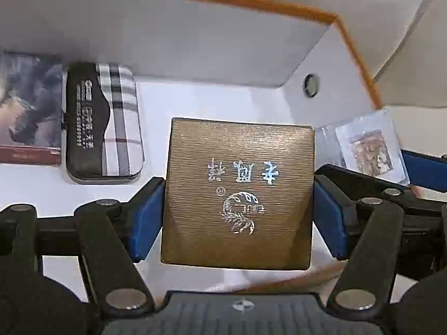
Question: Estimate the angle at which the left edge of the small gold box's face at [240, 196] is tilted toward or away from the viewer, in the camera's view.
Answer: Toward the viewer by 3 degrees

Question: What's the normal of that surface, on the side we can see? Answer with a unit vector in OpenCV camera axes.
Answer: (0.02, -0.05, -1.00)

